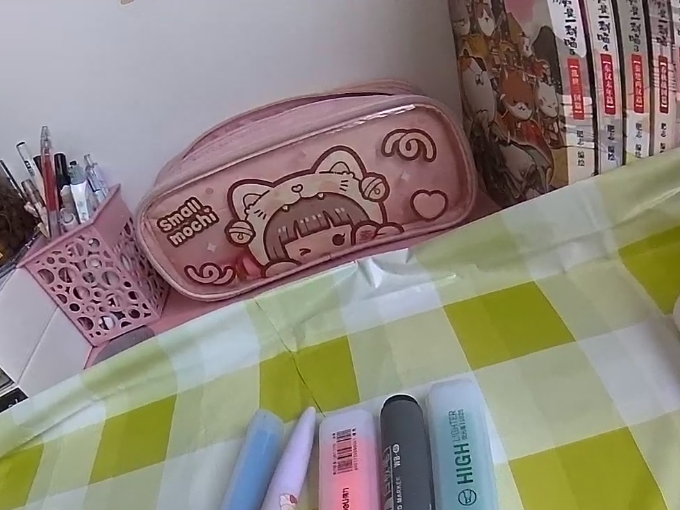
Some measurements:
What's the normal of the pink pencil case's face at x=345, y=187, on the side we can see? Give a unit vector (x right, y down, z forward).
x=0.16, y=0.37, z=-0.91
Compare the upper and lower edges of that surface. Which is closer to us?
the upper edge
